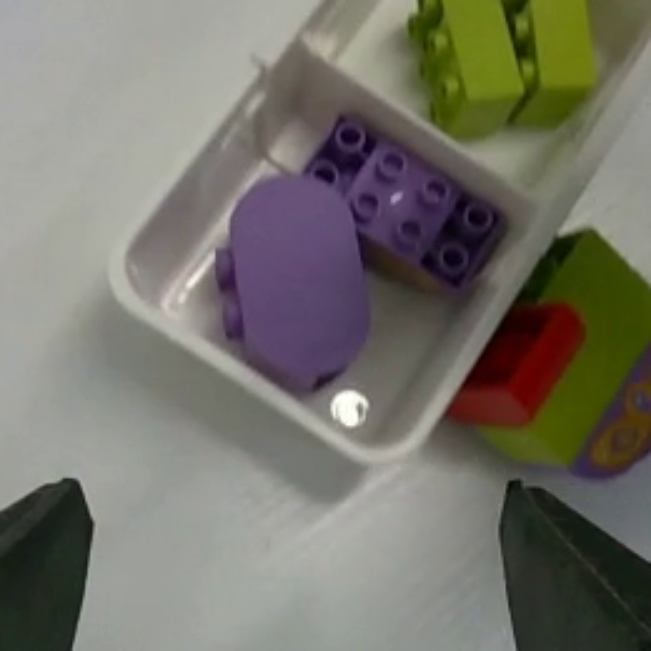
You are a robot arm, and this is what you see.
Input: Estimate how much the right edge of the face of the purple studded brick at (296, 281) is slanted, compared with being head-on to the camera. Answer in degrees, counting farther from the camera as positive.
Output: 6
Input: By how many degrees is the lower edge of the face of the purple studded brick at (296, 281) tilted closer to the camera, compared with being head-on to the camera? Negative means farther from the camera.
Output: 16
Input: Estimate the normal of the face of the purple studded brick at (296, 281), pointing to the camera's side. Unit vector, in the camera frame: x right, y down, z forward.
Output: [0.12, -0.23, -0.96]
